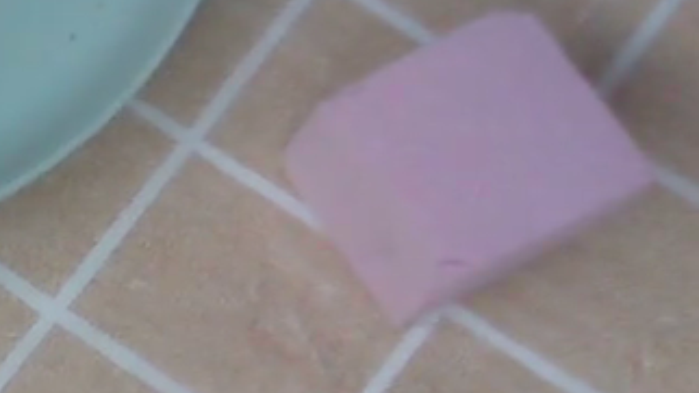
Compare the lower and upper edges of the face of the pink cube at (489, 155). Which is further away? Upper
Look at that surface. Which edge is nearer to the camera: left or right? Left
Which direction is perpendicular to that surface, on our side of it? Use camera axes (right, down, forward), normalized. x=0.21, y=-0.29, z=-0.93
